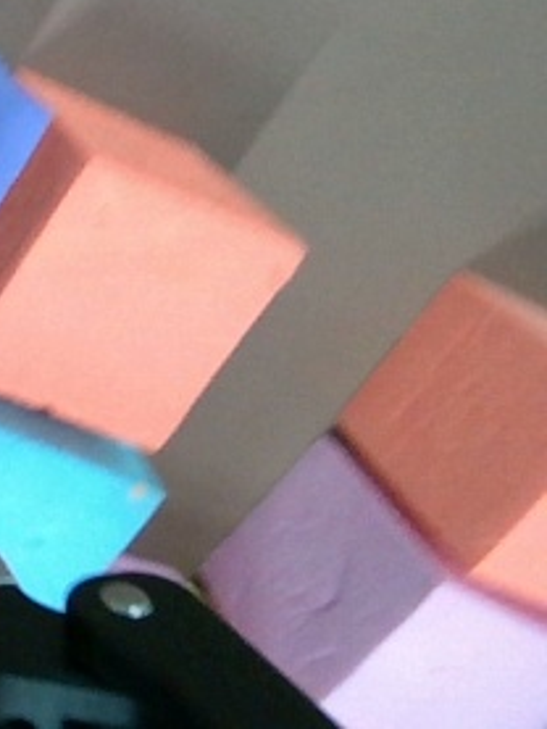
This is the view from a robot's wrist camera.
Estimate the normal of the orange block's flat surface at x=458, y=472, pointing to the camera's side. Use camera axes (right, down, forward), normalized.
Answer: (-0.64, -0.36, -0.68)
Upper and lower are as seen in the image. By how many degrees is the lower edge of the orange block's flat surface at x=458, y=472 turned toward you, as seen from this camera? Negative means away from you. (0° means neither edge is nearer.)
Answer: 22
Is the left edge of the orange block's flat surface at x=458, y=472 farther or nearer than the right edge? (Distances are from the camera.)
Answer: farther
